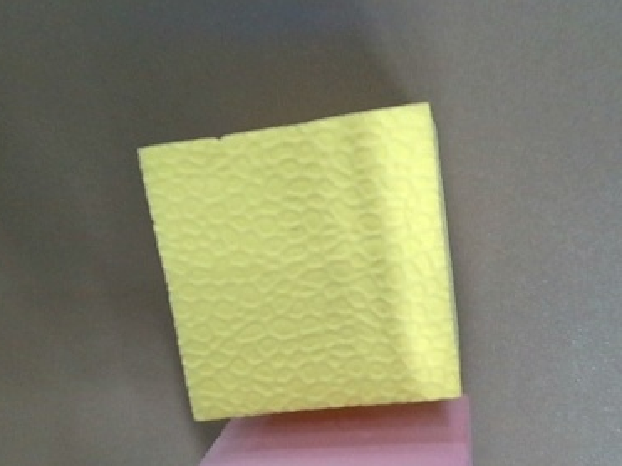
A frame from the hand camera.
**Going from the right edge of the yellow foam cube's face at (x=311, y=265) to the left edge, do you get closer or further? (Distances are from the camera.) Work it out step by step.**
Normal (right, down, forward): (-0.20, 0.11, -0.97)
Result: Further

